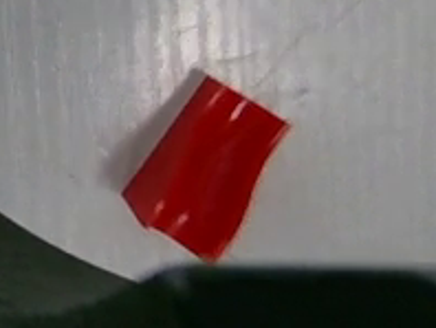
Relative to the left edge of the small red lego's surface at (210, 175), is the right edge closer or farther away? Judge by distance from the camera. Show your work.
Normal (right, down, forward): x=0.28, y=-0.08, z=-0.96
Result: farther away
